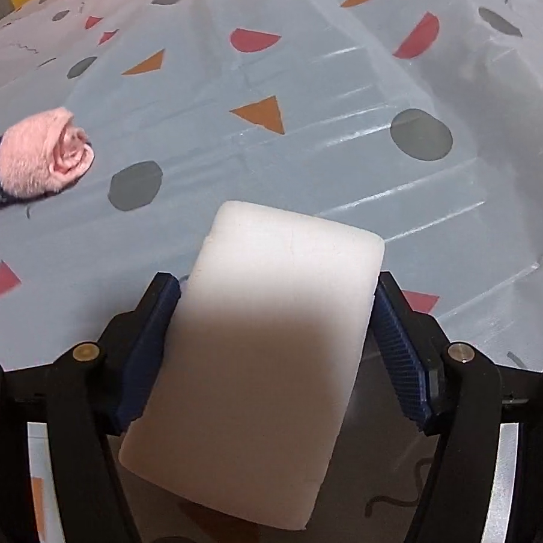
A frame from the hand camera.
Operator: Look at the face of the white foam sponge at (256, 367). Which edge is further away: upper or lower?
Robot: the upper edge
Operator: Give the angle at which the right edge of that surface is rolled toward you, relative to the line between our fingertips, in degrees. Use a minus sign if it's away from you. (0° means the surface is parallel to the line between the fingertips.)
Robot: 3
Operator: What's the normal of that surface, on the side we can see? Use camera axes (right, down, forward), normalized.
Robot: x=-0.05, y=-0.41, z=-0.91
